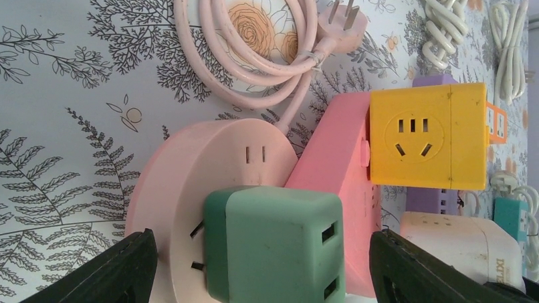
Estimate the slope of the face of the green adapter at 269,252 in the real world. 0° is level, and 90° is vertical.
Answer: 69 degrees
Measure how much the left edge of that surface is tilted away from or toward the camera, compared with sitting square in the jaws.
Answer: 31 degrees away
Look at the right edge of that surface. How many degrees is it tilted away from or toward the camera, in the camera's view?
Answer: 31 degrees toward
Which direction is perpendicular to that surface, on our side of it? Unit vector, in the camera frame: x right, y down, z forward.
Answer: [-0.49, 0.02, -0.87]
